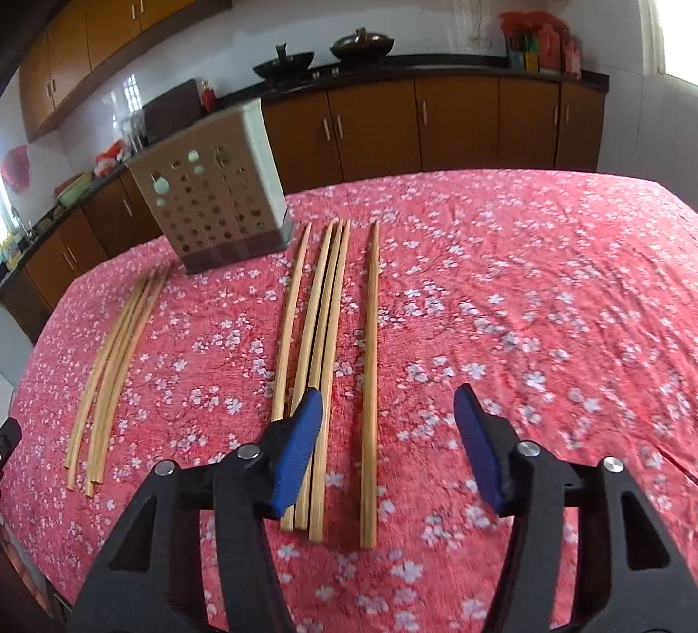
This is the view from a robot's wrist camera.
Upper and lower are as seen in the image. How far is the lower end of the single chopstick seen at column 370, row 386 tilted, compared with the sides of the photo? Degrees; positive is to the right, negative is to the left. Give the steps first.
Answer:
Ends: lower column 368, row 549; upper column 375, row 221
Result: -1
